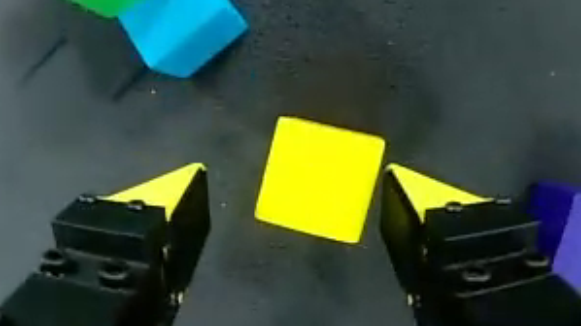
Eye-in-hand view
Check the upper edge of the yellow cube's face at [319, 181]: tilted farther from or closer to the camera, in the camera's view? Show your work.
Normal (right, down, forward): (-0.12, 0.10, -0.99)
Result: closer
